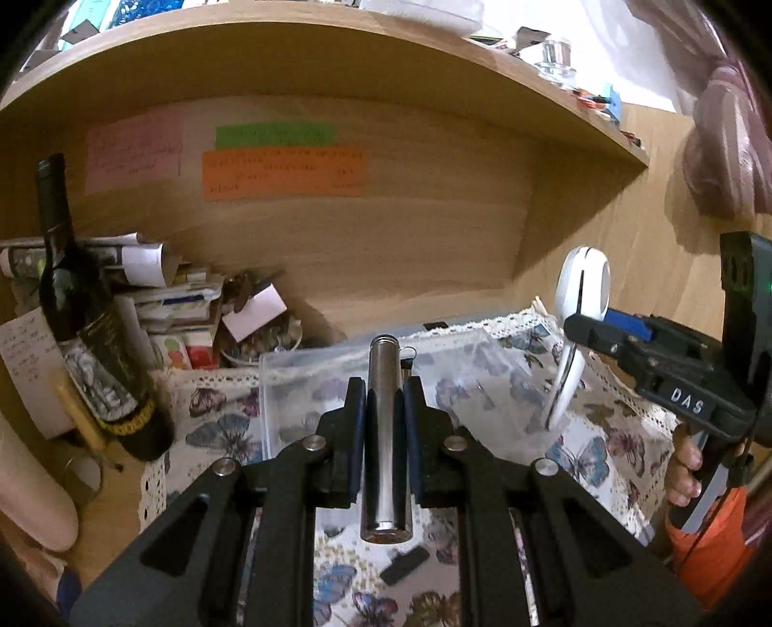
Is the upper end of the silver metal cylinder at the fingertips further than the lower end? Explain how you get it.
Ends: upper (x=385, y=334); lower (x=387, y=544)
Axis, lower to upper (right, down, forward): [-0.01, -0.68, 0.73]
Result: yep
